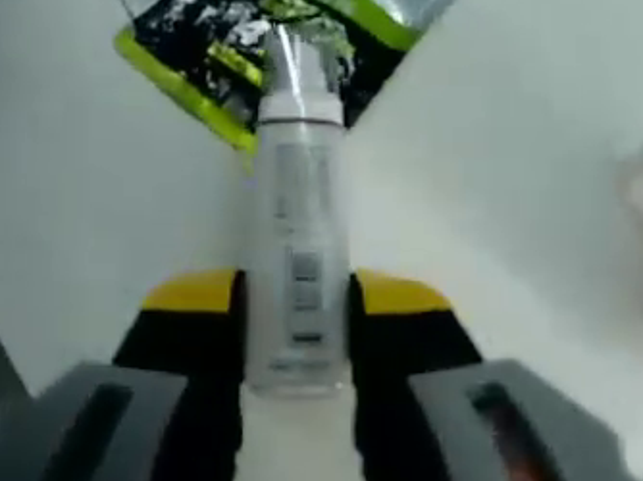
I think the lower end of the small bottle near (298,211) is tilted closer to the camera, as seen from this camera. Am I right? Yes
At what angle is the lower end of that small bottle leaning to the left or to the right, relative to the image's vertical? 0 degrees
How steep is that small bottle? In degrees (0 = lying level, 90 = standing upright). 0 degrees
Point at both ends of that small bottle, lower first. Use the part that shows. (299,392) and (297,27)
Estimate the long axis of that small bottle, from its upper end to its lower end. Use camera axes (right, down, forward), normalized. x=0.03, y=0.98, z=-0.21
